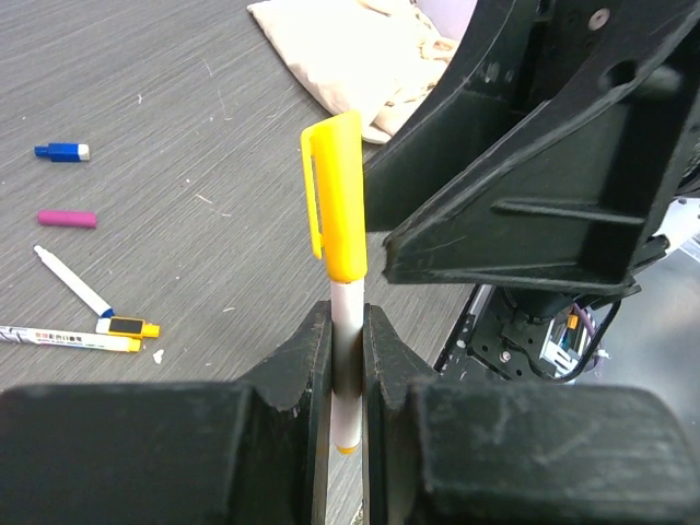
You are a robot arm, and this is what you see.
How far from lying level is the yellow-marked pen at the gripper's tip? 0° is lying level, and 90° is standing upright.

50°

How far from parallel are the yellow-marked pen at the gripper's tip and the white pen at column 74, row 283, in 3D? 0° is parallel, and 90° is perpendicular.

56°

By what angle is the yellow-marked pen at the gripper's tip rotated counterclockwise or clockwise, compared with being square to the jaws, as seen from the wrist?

counterclockwise by 3°

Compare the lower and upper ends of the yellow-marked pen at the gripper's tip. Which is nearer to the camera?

upper

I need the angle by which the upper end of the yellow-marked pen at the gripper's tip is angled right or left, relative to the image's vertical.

left by 3°

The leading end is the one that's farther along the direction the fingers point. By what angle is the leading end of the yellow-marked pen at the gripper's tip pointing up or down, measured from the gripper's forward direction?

up by 65°

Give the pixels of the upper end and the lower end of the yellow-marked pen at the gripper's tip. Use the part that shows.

column 335, row 113 and column 352, row 452

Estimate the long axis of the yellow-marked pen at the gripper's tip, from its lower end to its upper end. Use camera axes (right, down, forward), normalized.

[-0.04, -0.90, -0.43]

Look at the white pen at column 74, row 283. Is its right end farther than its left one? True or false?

false

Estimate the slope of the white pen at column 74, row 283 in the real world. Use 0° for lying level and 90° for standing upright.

1°

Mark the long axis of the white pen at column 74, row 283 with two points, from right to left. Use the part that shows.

column 111, row 317 and column 35, row 246

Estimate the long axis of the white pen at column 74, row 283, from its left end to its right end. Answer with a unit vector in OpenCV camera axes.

[0.77, 0.63, -0.11]

